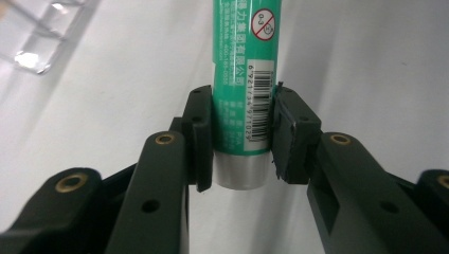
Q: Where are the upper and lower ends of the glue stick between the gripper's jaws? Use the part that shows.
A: 246,0 and 239,189
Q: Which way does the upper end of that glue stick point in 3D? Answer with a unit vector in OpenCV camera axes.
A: (0.02, -0.98, -0.21)
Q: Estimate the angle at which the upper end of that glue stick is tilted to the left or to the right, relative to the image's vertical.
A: Right by 2 degrees
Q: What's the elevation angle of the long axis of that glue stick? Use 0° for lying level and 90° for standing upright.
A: 30 degrees
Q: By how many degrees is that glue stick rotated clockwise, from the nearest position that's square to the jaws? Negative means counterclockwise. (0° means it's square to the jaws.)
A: 1
